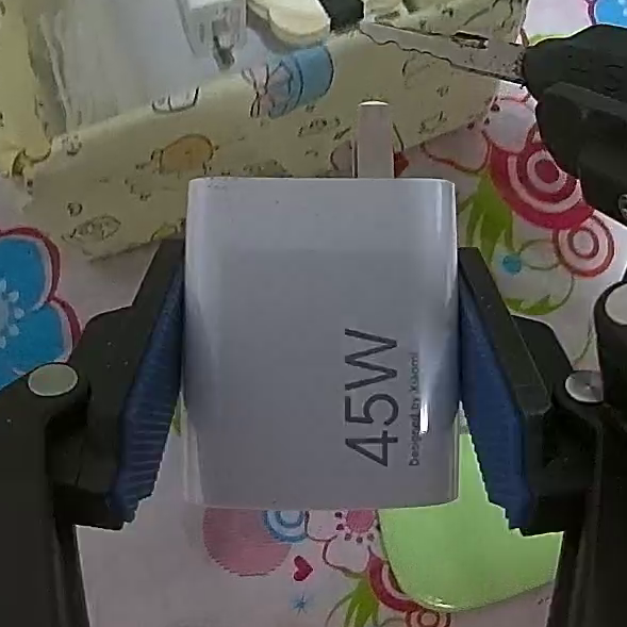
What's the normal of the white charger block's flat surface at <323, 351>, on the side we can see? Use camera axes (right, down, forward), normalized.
x=-0.01, y=0.03, z=-1.00
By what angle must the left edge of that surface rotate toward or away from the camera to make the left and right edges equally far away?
0°
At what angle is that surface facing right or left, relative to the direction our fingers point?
left by 2°
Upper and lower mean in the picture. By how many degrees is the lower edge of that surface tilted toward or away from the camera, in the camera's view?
away by 5°
